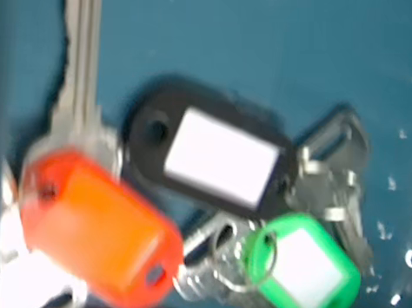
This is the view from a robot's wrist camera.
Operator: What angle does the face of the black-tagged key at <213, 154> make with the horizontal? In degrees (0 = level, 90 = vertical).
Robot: 12°.
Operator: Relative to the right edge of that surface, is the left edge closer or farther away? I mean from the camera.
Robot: Closer.
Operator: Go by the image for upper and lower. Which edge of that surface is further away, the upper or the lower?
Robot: Lower.
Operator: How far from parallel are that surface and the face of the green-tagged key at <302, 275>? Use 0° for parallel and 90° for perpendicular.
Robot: 7°.
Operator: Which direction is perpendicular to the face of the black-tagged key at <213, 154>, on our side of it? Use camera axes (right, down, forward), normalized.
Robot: x=0.56, y=0.48, z=-0.67
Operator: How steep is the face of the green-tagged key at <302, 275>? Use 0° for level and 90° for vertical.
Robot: 17°.
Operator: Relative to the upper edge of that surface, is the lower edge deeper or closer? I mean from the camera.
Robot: Deeper.
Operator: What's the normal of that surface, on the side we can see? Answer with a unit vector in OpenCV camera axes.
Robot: x=0.47, y=0.46, z=-0.76
